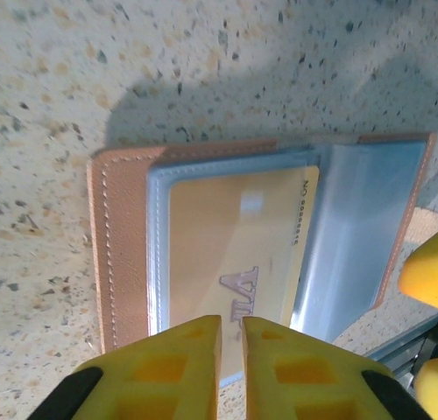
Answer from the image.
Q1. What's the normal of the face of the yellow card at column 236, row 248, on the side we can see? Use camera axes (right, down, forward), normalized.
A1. x=0.48, y=0.38, z=-0.79

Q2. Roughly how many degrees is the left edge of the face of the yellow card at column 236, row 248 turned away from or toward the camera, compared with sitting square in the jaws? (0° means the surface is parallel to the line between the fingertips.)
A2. 31 deg toward the camera.

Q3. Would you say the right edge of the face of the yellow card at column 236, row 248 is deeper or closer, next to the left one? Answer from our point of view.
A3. Deeper.

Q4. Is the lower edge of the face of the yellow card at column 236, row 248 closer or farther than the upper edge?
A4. Farther.

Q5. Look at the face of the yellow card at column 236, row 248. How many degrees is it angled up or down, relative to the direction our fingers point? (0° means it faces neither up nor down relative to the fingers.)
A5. 1 deg up.

